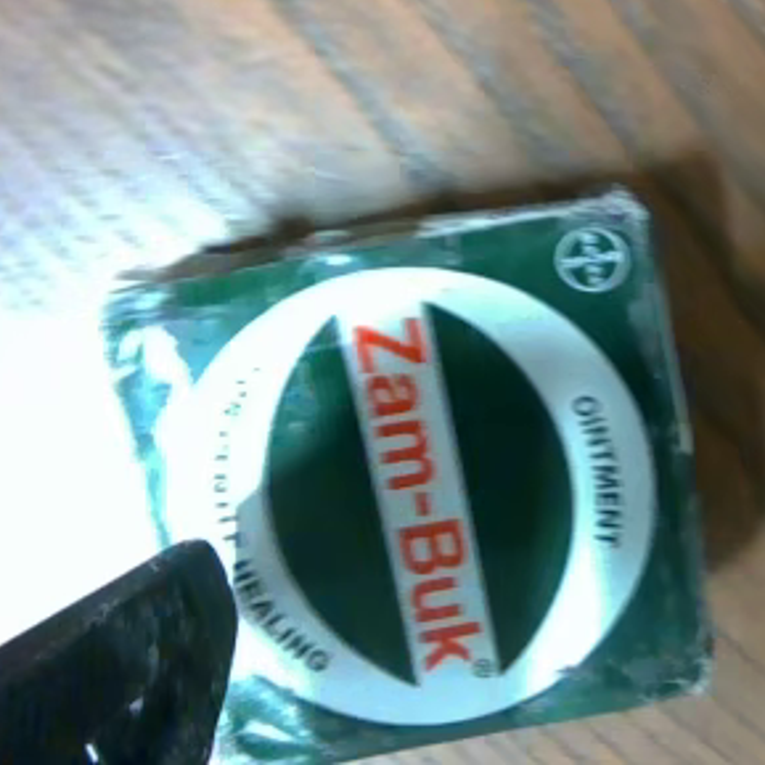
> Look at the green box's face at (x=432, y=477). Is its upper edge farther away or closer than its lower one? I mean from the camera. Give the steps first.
Normal (right, down, forward): (-0.19, 0.23, -0.96)
Result: closer
